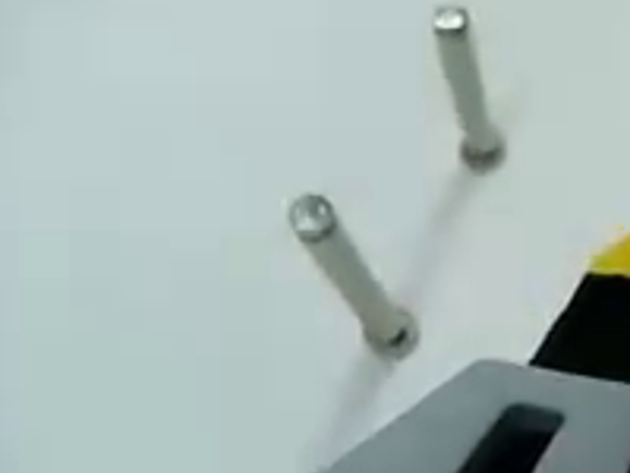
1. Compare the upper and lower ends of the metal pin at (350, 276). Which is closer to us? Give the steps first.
Ends: lower (408, 352); upper (299, 197)
Axis, upper to lower (right, down, forward): (0.36, 0.55, 0.75)
Result: Upper.
